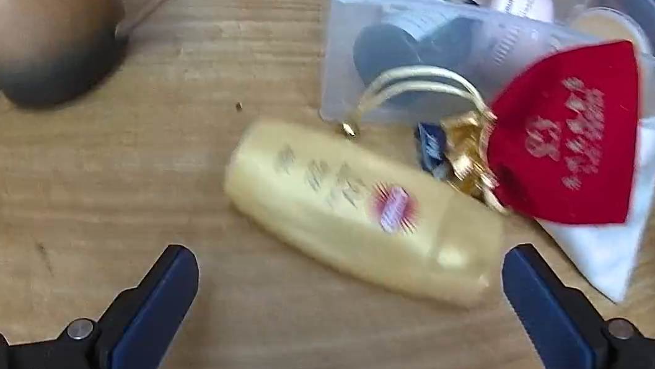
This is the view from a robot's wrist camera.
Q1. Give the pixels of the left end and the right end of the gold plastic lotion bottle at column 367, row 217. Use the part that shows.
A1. column 234, row 151 and column 501, row 276

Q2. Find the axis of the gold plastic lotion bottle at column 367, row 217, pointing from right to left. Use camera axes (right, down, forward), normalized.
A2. (-0.90, -0.43, 0.11)

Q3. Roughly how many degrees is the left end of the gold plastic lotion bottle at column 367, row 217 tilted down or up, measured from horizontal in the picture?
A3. up by 25 degrees

